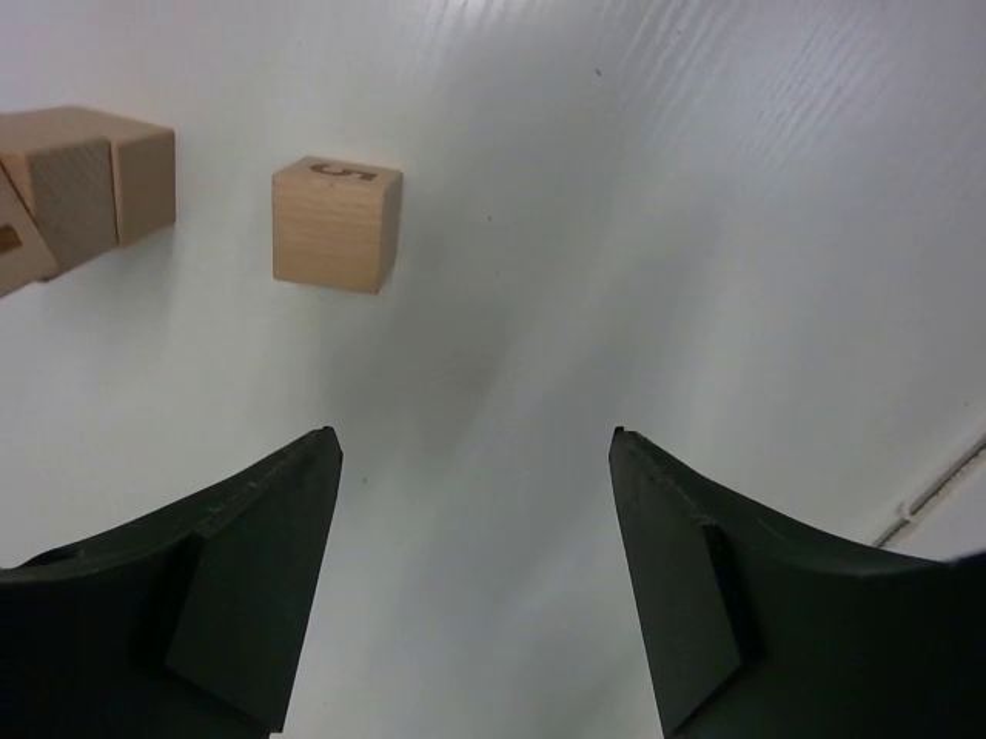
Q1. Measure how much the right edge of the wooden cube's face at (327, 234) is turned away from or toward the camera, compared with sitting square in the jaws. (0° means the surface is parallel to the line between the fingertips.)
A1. 0 degrees

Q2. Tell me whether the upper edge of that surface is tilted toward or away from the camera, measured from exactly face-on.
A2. toward

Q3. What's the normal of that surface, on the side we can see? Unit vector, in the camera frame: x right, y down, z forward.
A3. [0.00, 0.46, -0.89]

